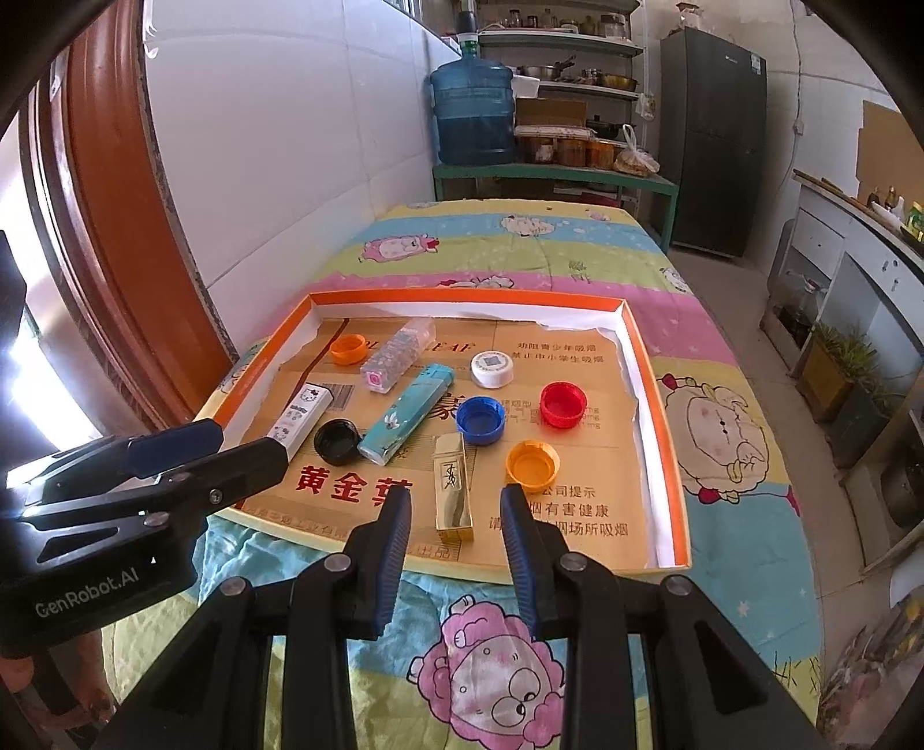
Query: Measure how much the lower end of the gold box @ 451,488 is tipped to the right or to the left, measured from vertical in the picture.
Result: 4° right
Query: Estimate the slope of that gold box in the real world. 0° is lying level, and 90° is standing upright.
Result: 0°
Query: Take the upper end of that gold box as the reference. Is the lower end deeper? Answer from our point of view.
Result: Nope
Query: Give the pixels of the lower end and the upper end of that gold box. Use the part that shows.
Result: 455,543 and 448,432
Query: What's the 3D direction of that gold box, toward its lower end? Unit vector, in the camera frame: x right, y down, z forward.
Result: (0.07, 0.66, -0.75)
